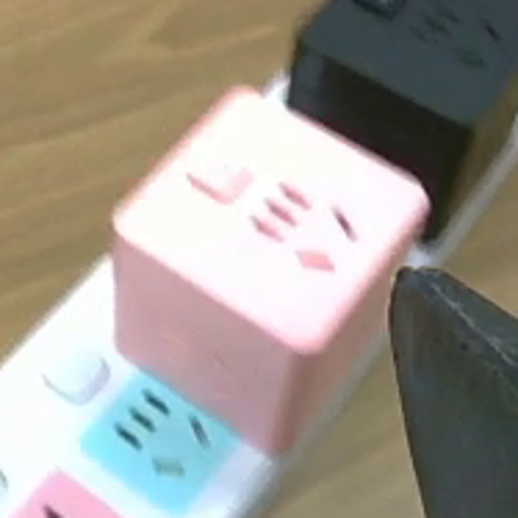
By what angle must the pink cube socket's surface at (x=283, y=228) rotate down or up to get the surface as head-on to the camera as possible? turn it down by 34 degrees
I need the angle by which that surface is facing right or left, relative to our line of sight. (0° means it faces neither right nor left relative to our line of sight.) right by 8 degrees
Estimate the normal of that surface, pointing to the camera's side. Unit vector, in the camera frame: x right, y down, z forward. [0.10, -0.54, -0.84]
